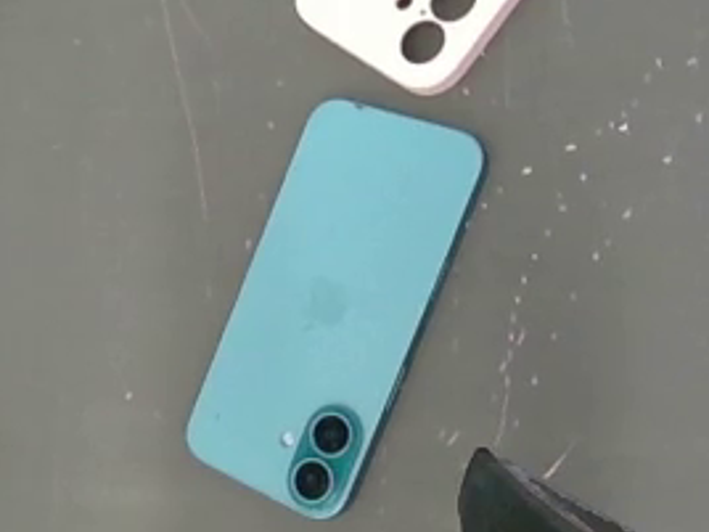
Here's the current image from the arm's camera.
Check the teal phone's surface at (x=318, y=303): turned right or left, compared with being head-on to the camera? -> left
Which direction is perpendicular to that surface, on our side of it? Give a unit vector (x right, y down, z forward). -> [-0.34, -0.19, -0.92]
